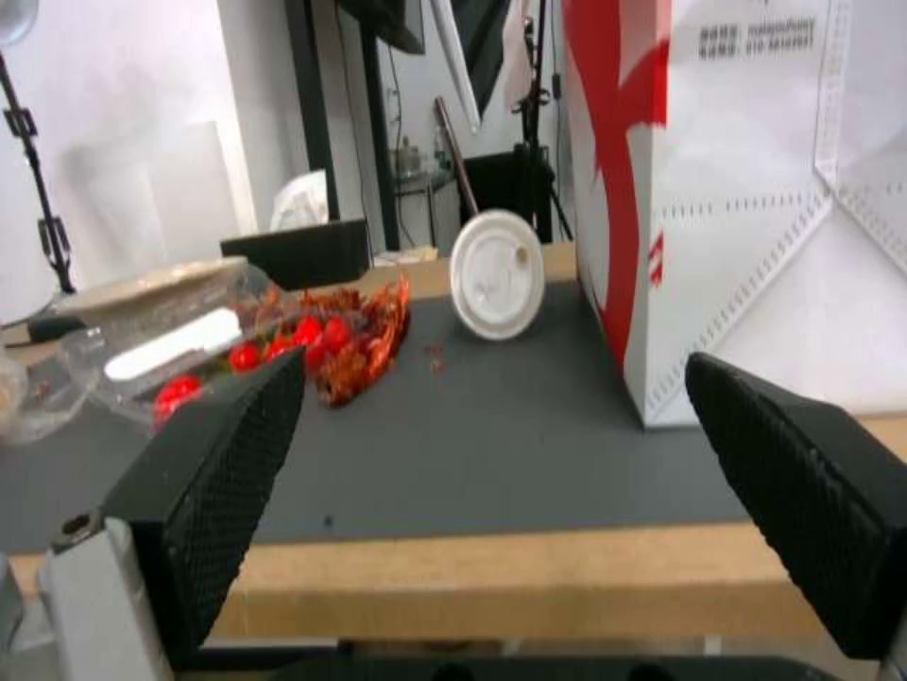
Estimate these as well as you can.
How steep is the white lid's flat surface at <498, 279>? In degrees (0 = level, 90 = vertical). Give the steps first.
Normal (right, down, forward): x=-0.07, y=0.11, z=-0.99
Up: x=-0.11, y=-0.95, z=-0.28
Result: 79°
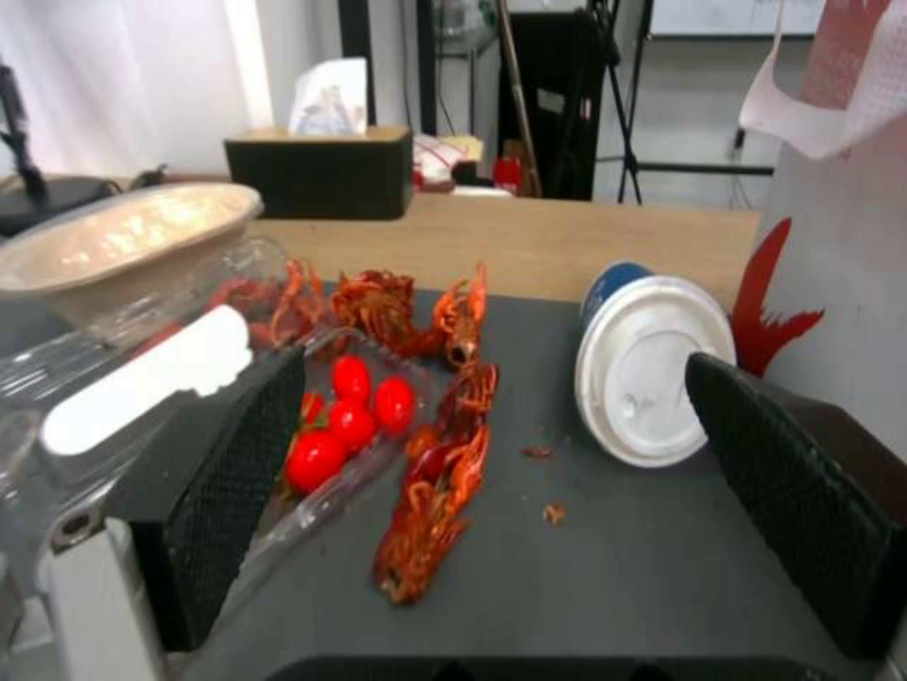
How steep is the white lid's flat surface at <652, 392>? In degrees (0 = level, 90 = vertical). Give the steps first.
Normal (right, down, forward): x=-0.11, y=0.30, z=-0.95
Up: x=-0.02, y=-0.87, z=-0.50
Result: 77°
